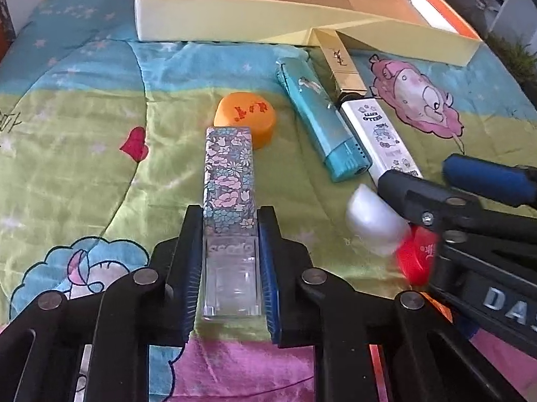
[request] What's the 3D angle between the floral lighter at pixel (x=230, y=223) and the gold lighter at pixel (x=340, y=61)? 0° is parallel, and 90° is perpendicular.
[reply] 6°
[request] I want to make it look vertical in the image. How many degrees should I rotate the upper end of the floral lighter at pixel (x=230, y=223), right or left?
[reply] 0°
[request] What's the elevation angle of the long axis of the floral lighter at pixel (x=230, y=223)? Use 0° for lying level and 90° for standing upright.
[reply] 2°
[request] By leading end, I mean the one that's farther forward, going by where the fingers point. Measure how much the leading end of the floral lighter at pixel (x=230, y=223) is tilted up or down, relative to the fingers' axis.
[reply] 38° up
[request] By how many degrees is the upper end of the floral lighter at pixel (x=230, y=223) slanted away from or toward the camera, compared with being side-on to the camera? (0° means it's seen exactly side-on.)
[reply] 22° away
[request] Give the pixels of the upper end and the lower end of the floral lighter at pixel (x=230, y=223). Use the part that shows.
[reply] (x=230, y=126) and (x=231, y=319)
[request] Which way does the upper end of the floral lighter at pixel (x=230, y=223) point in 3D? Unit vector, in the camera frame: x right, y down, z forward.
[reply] [-0.07, -0.91, 0.41]
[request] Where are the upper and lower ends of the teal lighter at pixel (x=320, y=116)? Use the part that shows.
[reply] (x=283, y=56) and (x=355, y=178)
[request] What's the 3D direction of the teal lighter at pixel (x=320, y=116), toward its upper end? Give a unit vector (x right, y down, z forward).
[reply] [-0.35, -0.87, 0.35]
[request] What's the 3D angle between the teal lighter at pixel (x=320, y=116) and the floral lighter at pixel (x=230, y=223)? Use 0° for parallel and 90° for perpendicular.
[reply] 17°
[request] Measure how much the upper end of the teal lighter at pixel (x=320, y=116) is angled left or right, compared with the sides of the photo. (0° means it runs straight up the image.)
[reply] 30° left
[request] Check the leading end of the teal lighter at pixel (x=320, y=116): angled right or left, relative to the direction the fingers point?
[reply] Left
